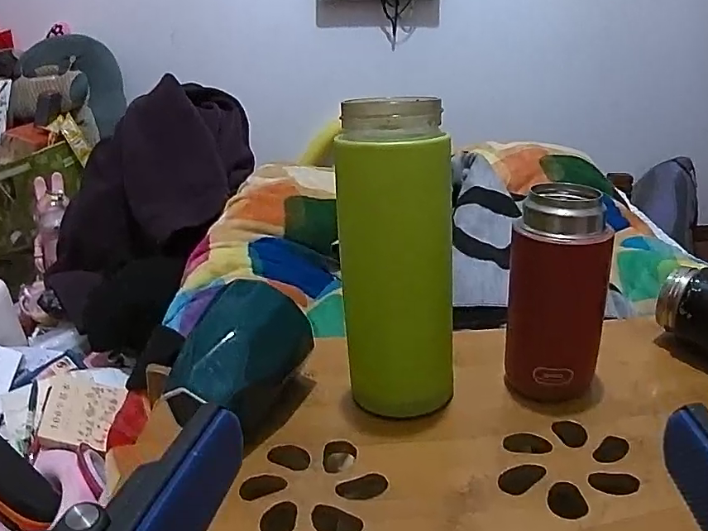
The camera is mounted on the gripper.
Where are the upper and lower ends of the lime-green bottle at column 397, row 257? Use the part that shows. column 394, row 98 and column 404, row 417
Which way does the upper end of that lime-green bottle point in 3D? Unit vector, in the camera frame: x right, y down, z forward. x=-0.06, y=-0.93, z=-0.37
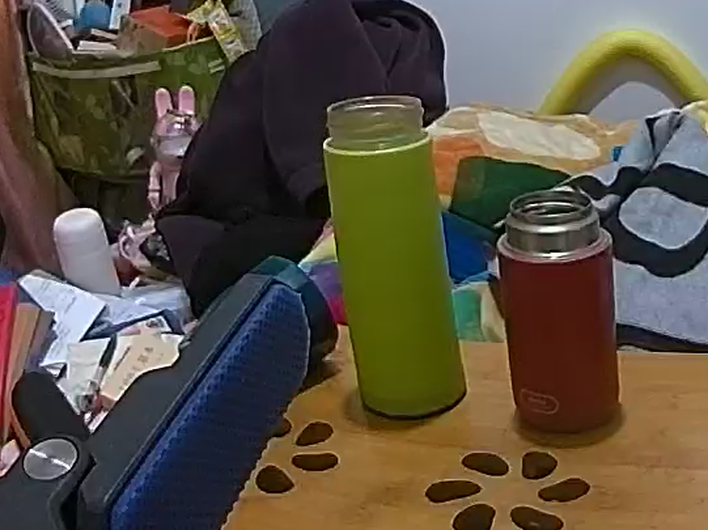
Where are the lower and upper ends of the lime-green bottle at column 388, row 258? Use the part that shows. column 413, row 417 and column 371, row 97
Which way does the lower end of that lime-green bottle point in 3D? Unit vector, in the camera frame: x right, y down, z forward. x=0.12, y=0.93, z=0.36
